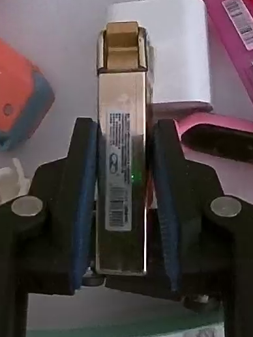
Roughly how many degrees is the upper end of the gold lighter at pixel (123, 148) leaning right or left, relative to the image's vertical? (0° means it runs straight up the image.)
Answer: 0 deg
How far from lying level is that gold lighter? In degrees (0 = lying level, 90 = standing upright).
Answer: 3 deg
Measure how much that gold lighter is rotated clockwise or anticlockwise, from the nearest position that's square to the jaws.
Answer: 0 deg
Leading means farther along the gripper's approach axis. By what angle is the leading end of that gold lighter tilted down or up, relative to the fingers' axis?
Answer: 50 deg up
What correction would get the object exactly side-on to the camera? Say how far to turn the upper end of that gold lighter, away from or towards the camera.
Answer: Turn it 9 deg towards the camera
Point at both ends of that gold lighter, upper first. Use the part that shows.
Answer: (123, 21) and (122, 274)
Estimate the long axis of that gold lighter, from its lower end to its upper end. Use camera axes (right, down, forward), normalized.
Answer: (0.00, -1.00, 0.09)
